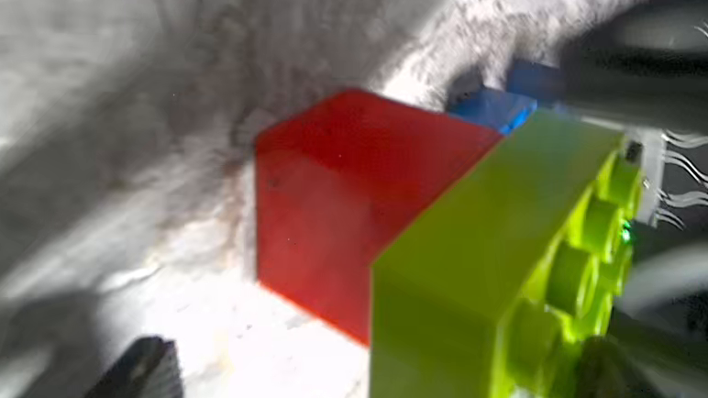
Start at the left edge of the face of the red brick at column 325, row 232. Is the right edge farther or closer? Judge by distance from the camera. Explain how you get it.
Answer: Normal (right, down, forward): (-0.55, 0.41, -0.73)
Result: Closer
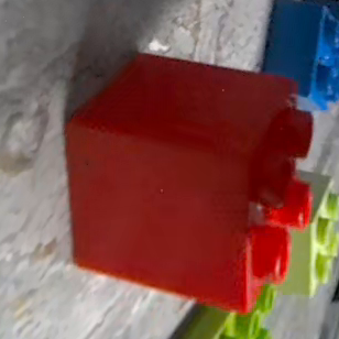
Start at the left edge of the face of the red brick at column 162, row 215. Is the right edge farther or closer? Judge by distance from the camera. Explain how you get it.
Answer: Normal (right, down, forward): (-0.36, 0.50, -0.79)
Result: Closer
